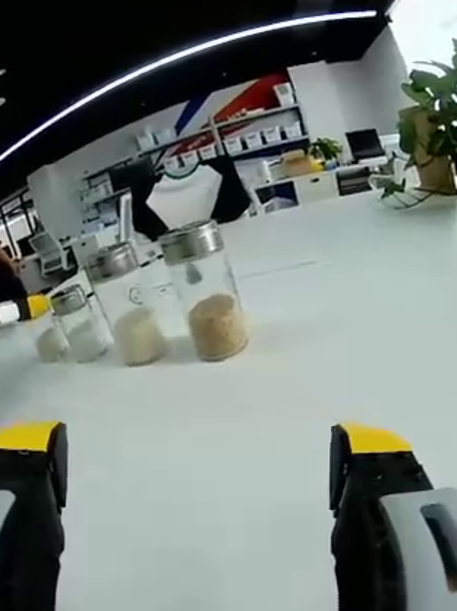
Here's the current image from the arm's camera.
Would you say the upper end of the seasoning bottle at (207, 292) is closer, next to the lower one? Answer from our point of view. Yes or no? Yes
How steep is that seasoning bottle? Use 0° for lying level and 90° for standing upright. 88 degrees
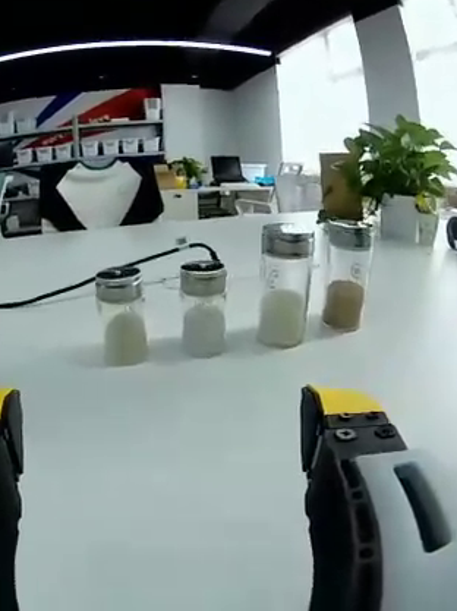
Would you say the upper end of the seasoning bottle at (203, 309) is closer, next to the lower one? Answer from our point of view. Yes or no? Yes
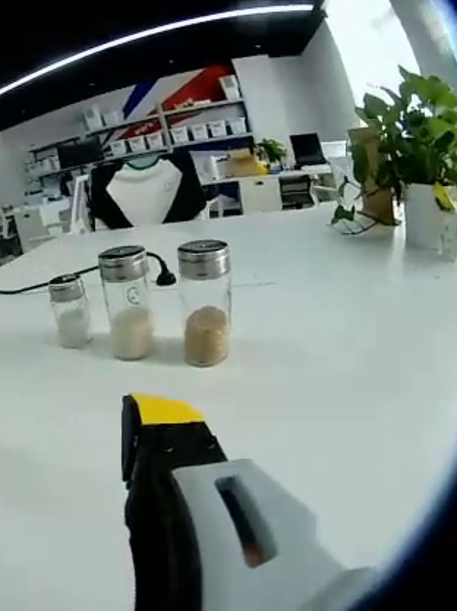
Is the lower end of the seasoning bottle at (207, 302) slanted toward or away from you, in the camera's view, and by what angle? Away by 25 degrees
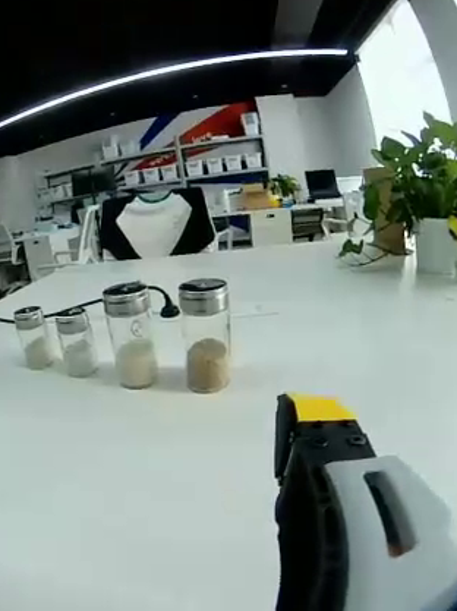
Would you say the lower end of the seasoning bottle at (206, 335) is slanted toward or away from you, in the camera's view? Away
